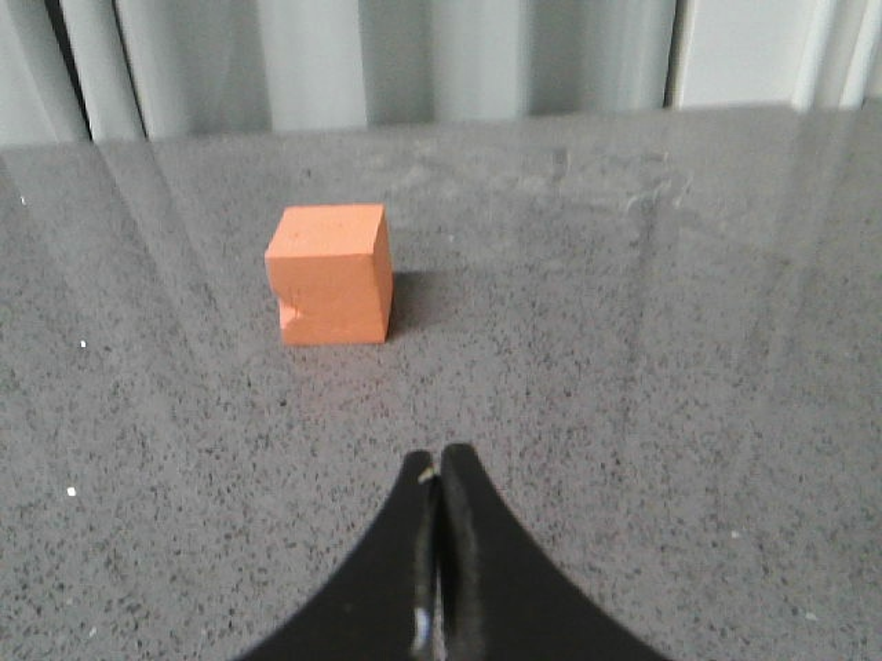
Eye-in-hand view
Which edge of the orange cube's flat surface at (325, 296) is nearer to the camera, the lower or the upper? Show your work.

Normal (right, down, forward): [-0.01, 0.62, -0.78]
Result: Upper.

